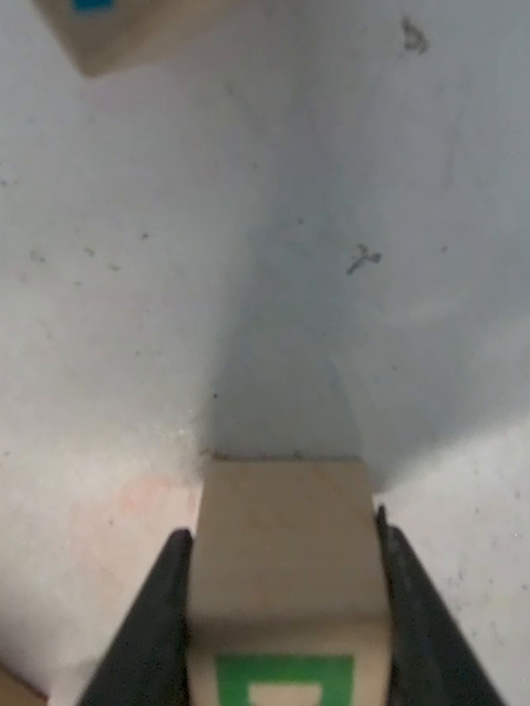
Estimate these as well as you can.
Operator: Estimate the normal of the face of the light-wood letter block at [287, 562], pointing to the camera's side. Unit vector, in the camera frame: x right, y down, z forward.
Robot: (-0.01, -0.89, -0.46)
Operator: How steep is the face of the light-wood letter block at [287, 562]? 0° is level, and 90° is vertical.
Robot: 86°
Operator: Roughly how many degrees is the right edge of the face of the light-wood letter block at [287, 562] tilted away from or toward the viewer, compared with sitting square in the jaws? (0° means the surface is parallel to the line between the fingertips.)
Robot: 1° toward
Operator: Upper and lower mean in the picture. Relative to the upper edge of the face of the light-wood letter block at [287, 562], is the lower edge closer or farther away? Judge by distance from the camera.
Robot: closer
